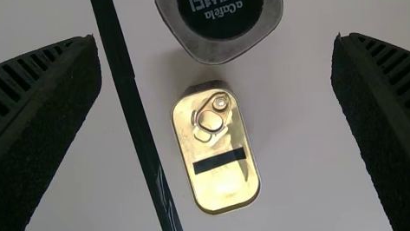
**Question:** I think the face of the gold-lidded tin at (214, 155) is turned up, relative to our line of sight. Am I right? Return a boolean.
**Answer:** False

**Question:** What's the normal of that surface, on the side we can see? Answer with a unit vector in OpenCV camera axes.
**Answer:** [-0.02, 0.29, -0.96]

